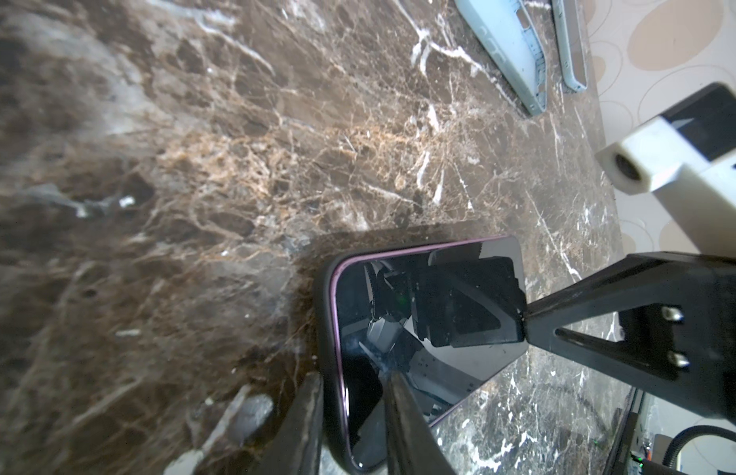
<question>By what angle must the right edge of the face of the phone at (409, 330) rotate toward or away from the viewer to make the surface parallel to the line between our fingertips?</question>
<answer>turn it toward the viewer by 35 degrees</answer>
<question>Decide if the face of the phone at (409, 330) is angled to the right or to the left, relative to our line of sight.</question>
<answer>to the right</answer>
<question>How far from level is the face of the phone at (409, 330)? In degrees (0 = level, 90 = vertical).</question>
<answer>1 degree</answer>
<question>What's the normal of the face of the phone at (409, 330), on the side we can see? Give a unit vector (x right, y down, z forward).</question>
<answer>(0.63, -0.10, -0.77)</answer>
